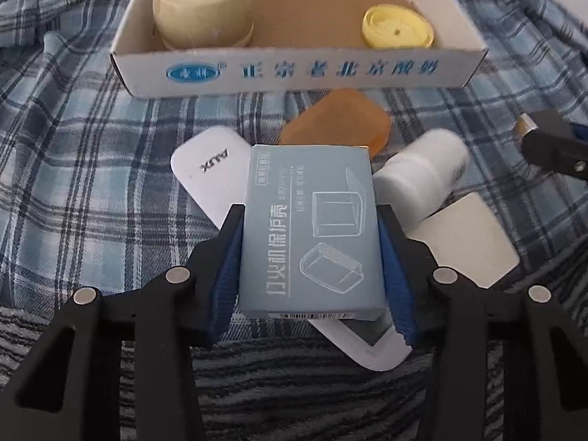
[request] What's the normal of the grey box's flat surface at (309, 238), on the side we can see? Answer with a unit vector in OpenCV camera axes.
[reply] [-0.04, -0.40, -0.92]
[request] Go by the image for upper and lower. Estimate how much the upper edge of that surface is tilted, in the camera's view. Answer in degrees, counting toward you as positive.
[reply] -20
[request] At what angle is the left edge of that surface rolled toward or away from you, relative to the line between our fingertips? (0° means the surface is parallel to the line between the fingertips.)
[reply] 1° away
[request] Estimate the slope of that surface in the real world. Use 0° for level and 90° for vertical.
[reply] 6°
